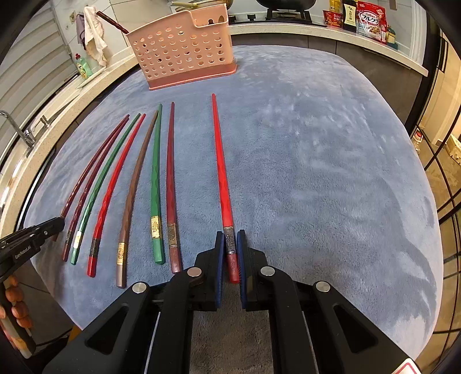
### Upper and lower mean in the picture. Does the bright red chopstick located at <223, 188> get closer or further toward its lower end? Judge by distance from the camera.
Closer.

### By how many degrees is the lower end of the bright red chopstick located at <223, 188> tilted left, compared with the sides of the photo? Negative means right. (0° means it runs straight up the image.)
-7

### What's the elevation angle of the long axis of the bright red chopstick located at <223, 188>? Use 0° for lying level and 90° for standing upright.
0 deg.

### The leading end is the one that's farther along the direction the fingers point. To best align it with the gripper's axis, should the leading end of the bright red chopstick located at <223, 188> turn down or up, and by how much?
Turn it 43 deg down.

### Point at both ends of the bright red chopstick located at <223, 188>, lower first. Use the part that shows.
<235, 283> and <213, 93>

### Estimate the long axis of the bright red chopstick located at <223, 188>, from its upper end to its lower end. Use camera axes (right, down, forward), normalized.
[0.12, 0.82, -0.56]

